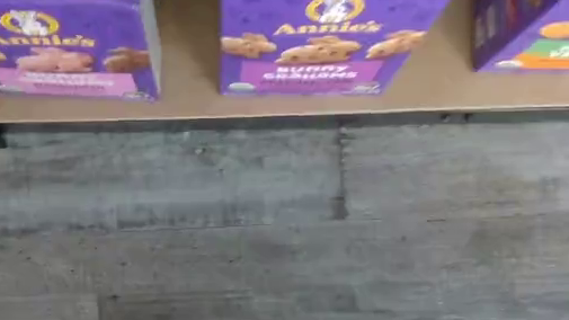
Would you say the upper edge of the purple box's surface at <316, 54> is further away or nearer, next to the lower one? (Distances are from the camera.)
nearer

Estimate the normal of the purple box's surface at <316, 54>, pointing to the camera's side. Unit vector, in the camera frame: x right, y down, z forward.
[0.02, 0.98, -0.22]

